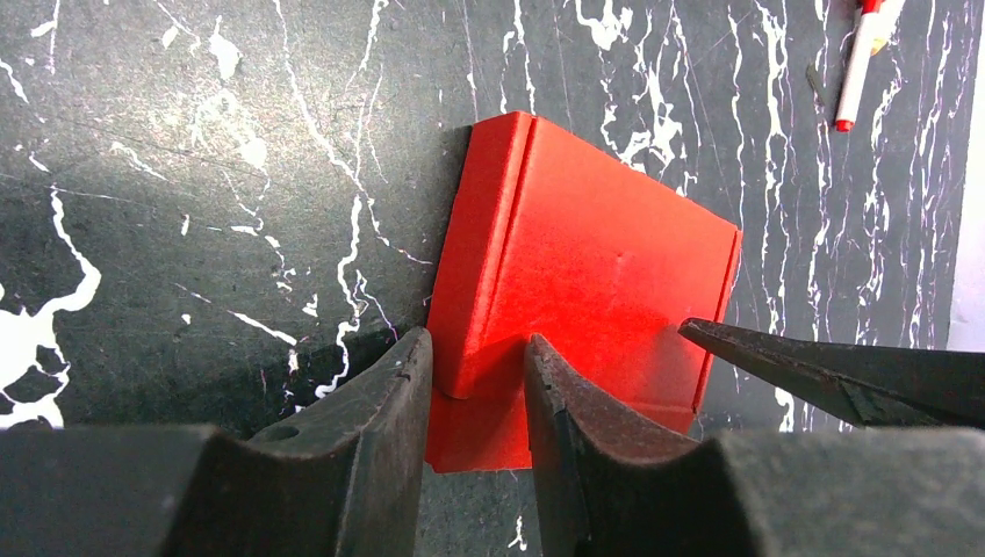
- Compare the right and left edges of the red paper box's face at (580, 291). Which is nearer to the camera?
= Left.
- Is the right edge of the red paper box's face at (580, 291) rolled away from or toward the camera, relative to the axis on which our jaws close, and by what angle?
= Away by 34°.
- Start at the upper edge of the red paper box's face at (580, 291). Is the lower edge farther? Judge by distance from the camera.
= Yes.
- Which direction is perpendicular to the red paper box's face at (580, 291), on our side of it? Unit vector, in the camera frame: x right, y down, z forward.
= (0.58, 0.16, -0.80)
